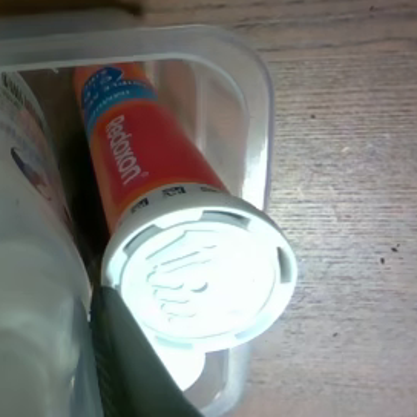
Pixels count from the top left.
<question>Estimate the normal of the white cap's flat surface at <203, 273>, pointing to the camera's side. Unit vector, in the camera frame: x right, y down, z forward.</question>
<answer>[0.37, 0.46, -0.81]</answer>
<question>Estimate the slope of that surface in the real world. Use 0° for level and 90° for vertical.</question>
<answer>7 deg.</answer>
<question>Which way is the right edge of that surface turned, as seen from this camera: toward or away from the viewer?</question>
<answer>Away.</answer>
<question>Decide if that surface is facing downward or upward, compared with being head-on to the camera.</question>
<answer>Down.</answer>
